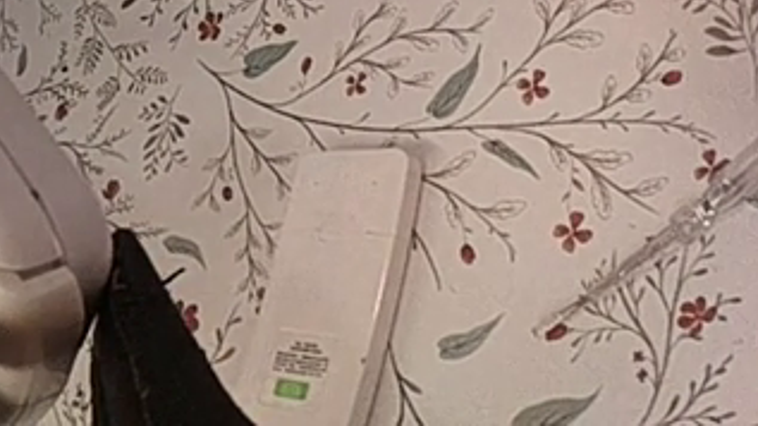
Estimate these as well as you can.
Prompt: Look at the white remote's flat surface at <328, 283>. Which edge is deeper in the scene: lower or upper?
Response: The upper edge.

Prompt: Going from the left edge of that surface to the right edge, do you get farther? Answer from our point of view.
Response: No.

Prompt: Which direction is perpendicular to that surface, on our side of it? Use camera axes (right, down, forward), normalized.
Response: (-0.42, -0.29, -0.86)

